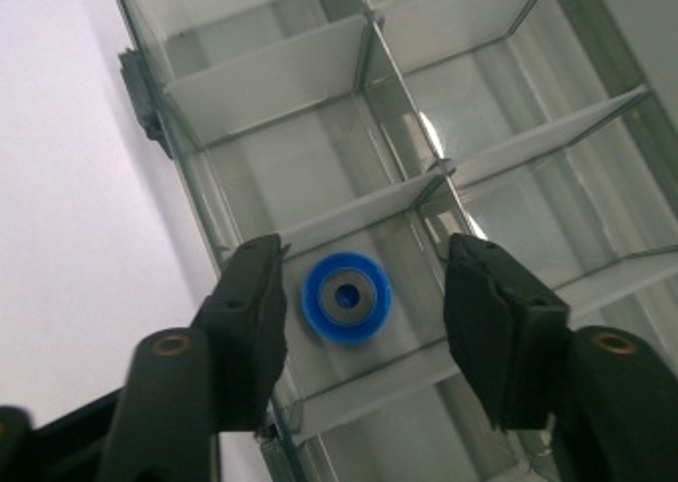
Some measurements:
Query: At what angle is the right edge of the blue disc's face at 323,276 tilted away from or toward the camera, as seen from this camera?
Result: away by 1 degree
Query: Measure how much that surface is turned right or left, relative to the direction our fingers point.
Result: right by 1 degree
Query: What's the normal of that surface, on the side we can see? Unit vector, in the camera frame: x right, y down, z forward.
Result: x=0.05, y=-0.06, z=-1.00
